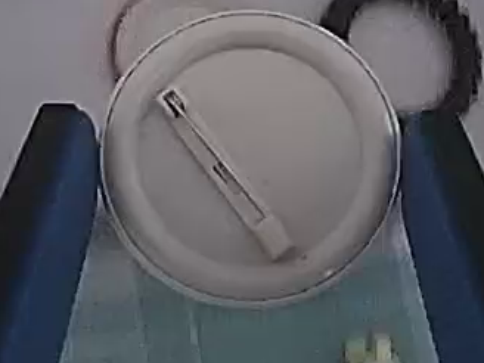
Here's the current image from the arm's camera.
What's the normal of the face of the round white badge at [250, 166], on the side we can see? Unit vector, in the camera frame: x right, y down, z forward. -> (-0.06, -0.11, -0.99)
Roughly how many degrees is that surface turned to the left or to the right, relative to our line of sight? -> to the left by 3°
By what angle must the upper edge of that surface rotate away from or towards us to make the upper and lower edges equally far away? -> turn it towards us by 8°
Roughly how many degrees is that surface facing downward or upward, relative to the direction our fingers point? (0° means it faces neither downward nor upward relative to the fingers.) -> upward by 39°
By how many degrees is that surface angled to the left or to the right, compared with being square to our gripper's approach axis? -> to the left by 5°
